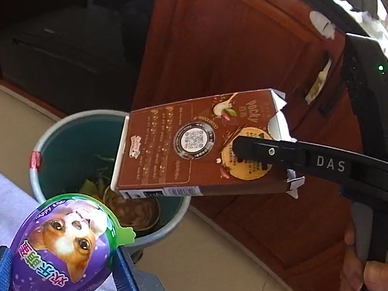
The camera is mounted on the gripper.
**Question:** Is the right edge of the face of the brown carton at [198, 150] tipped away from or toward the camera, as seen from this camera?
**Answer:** Toward the camera.

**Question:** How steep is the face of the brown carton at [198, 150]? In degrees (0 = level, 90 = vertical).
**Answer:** 42°.

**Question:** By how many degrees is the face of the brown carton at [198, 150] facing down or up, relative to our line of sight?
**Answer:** 30° up.

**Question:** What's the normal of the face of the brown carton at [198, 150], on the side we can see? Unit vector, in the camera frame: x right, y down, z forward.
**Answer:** [-0.27, -0.49, -0.83]

